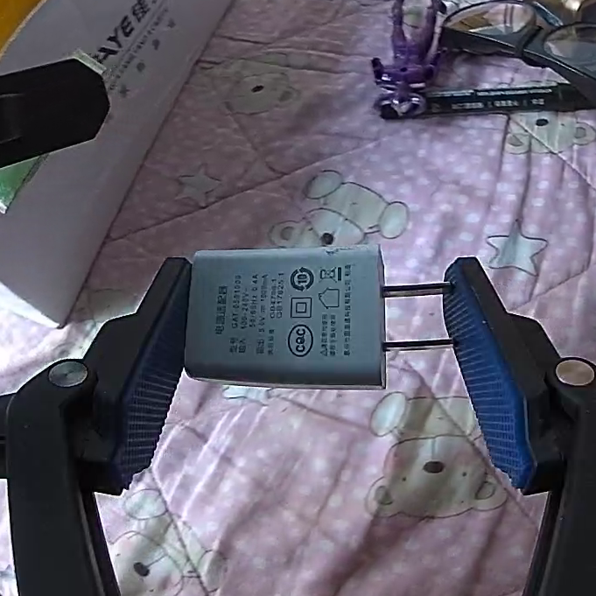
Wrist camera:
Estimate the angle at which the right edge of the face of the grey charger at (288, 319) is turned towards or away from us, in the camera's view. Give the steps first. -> Normal (right, down, forward): [-0.14, -0.19, -0.97]
Result: 9° towards
